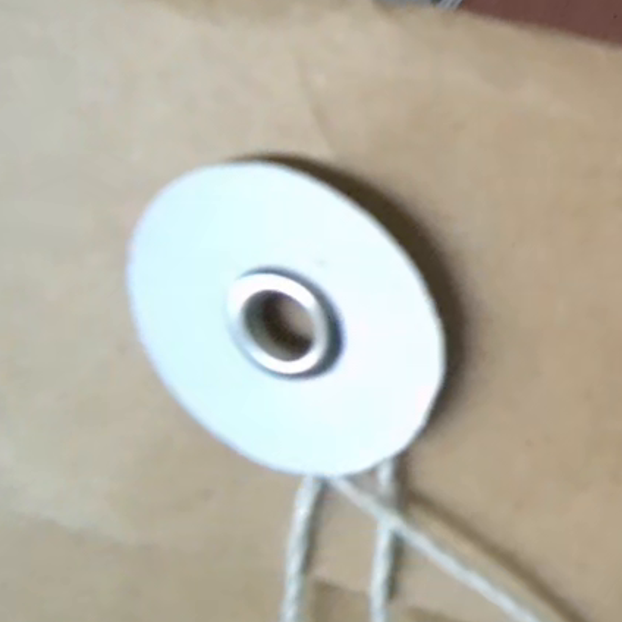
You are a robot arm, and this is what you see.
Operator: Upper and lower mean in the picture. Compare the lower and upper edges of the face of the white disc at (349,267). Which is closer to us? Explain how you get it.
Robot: Normal (right, down, forward): (-0.53, 0.43, -0.73)
Result: Upper
